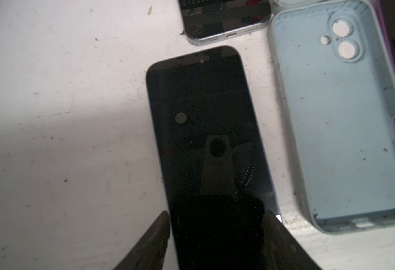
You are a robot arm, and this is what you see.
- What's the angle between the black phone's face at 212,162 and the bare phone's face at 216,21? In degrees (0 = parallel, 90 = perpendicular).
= 2 degrees
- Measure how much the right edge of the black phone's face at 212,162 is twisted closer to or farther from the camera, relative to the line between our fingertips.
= closer by 4 degrees
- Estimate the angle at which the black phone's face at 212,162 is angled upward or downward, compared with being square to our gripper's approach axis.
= up by 34 degrees
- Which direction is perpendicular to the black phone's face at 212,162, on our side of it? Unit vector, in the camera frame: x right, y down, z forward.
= (-0.17, -0.10, -0.98)
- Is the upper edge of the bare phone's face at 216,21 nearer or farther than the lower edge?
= farther
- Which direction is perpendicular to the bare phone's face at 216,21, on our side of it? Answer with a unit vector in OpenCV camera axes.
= (-0.13, -0.10, -0.99)
